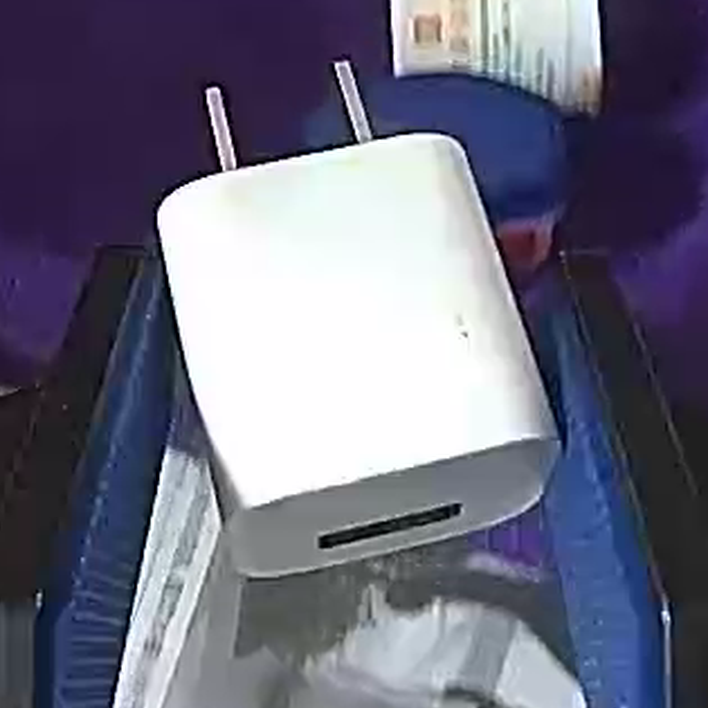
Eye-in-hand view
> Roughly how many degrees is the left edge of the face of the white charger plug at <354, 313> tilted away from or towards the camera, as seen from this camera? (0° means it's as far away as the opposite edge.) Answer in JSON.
{"direction": "away", "degrees": 2}
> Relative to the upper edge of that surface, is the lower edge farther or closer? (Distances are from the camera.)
Closer
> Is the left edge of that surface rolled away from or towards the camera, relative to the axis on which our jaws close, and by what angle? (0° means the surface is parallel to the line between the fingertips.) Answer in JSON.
{"direction": "away", "degrees": 2}
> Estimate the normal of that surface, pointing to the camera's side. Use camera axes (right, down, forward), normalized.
(-0.03, -0.26, -0.97)
